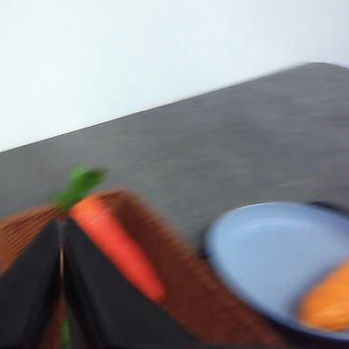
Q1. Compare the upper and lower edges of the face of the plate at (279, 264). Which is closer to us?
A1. lower

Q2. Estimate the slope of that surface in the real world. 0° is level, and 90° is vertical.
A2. 1°

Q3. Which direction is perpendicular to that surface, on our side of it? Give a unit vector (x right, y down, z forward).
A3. x=0.07, y=-0.84, z=-0.54

